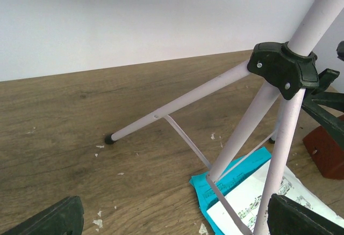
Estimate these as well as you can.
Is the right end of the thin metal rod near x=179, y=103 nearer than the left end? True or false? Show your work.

Ends: right x=250, y=66; left x=111, y=138
Axis, left to right (right, down, forward): [0.66, -0.31, -0.68]
Result: True.

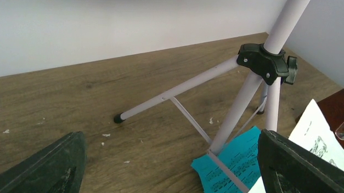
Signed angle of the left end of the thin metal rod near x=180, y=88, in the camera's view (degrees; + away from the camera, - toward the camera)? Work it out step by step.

Ends: left x=120, y=117; right x=239, y=60
Axis, right to left (right, down, forward): [-0.67, 0.31, 0.68]
Result: 44

